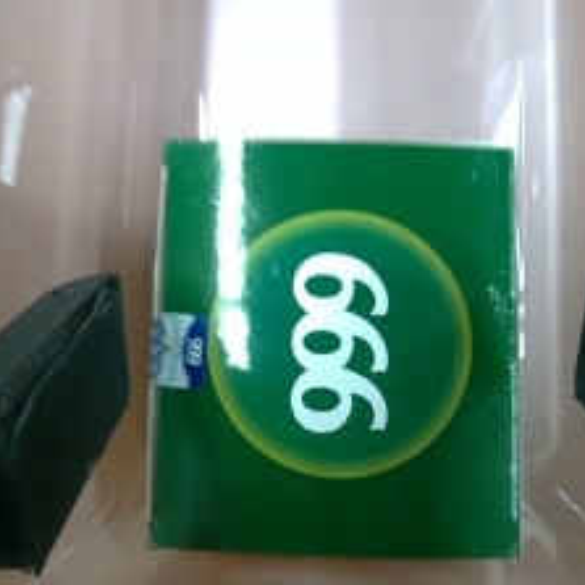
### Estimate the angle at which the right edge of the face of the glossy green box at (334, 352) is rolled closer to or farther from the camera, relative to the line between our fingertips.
Closer to the camera by 2 degrees.

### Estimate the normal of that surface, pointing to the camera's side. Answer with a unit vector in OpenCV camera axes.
[-0.04, -0.04, -1.00]

